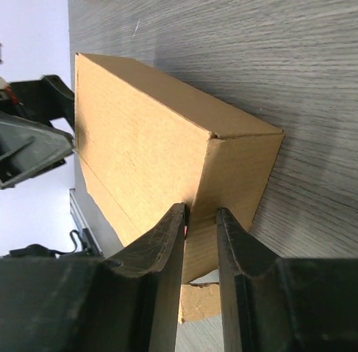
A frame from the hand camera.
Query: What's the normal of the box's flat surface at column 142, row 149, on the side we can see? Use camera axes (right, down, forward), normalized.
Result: x=-0.83, y=0.18, z=-0.53
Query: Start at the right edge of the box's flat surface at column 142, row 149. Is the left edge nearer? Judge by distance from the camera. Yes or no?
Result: No
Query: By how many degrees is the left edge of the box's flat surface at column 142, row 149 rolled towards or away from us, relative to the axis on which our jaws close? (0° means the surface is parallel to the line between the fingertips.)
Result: 51 deg away from us
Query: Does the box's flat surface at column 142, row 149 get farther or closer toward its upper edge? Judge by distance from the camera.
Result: Closer
